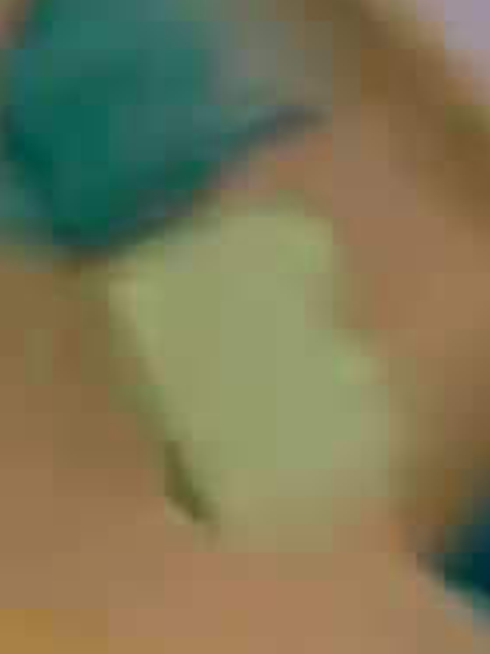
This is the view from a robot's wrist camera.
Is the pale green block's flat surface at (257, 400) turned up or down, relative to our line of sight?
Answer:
down
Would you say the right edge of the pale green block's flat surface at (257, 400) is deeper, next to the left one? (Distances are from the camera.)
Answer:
yes
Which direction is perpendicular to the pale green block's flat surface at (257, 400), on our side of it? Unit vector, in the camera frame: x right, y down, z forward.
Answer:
x=0.32, y=0.12, z=-0.94
